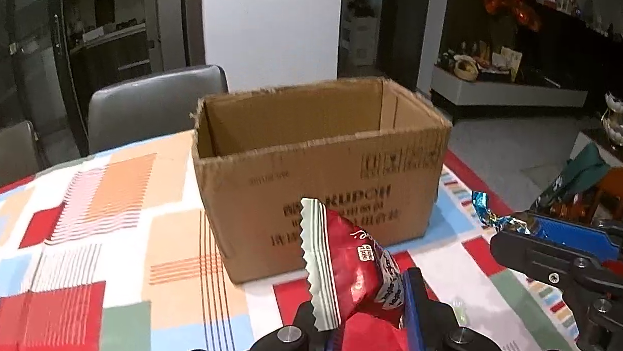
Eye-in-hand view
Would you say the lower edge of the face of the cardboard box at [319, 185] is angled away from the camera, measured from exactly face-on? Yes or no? yes
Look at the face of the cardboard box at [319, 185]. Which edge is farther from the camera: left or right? right
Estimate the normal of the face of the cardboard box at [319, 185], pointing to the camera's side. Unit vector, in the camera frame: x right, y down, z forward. (0.25, 0.56, -0.79)
